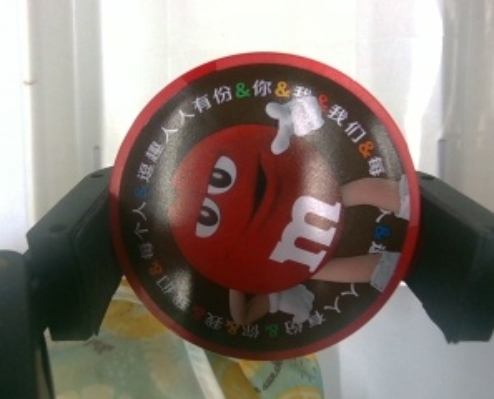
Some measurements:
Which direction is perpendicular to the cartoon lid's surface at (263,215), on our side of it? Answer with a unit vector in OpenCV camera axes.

x=-0.05, y=0.17, z=-0.98

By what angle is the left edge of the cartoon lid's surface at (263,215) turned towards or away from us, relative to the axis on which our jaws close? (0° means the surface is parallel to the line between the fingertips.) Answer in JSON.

{"direction": "away", "degrees": 5}

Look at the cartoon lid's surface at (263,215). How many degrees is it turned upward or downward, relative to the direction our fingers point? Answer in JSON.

{"direction": "up", "degrees": 8}

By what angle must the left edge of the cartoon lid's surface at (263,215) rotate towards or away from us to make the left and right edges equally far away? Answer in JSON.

{"turn": "none", "degrees": 0}

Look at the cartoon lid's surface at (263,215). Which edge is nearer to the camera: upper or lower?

The upper edge.

